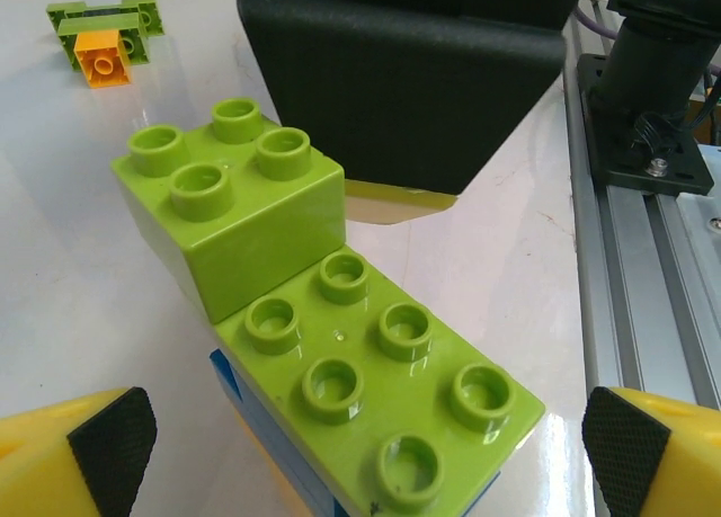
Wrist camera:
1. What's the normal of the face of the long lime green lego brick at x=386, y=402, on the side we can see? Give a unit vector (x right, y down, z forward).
[0.00, -0.66, -0.75]
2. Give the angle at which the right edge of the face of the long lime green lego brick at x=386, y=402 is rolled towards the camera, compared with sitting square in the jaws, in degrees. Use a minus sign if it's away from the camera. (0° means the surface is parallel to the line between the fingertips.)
-1
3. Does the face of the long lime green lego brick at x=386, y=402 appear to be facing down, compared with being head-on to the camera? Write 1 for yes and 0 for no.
0
